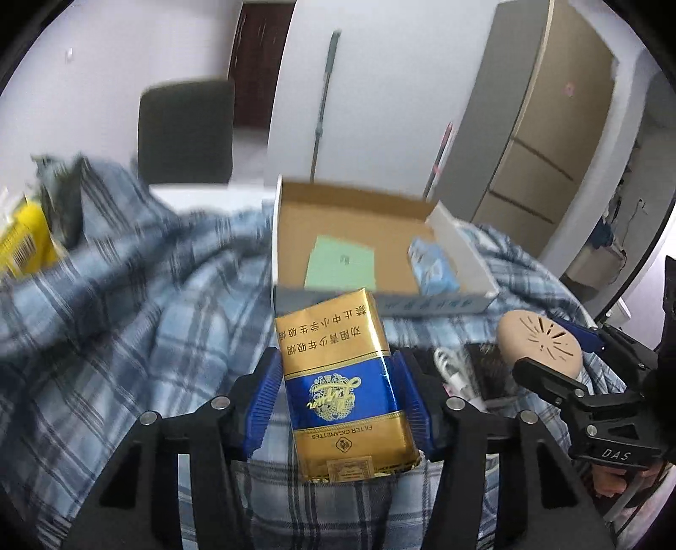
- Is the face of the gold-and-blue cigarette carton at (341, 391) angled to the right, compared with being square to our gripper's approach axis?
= No
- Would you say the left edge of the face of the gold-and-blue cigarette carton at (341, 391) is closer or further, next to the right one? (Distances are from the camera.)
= Further
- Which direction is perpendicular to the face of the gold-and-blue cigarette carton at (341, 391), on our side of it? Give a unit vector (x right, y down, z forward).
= x=-0.31, y=-0.40, z=-0.86
